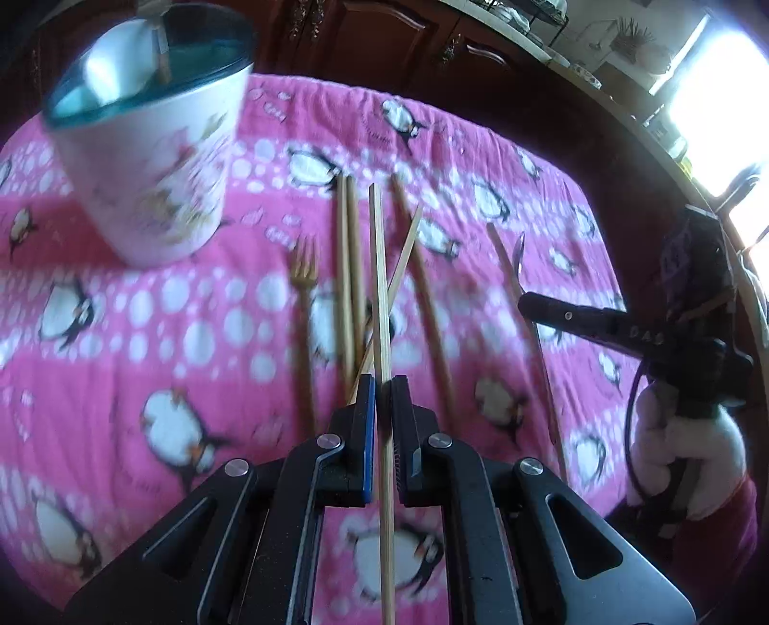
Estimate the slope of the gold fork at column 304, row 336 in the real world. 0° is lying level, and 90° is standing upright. 0 deg
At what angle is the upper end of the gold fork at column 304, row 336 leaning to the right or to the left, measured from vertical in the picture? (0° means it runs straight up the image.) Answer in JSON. {"direction": "left", "degrees": 1}
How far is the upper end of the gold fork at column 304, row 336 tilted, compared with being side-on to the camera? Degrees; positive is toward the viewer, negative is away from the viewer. -27
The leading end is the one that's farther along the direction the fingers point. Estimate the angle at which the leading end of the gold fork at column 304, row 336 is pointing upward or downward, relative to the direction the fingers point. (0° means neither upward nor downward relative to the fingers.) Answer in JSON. {"direction": "up", "degrees": 47}
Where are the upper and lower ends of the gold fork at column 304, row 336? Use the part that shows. column 306, row 235 and column 308, row 436
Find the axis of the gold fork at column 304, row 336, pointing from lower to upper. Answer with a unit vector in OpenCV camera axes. [-0.12, -0.88, 0.46]
